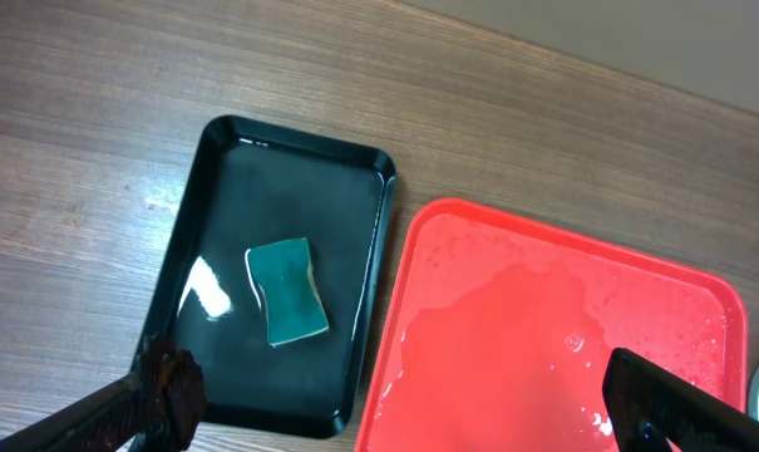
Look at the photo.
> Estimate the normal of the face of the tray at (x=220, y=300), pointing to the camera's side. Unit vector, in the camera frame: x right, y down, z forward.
x=0.11, y=-0.19, z=-0.97
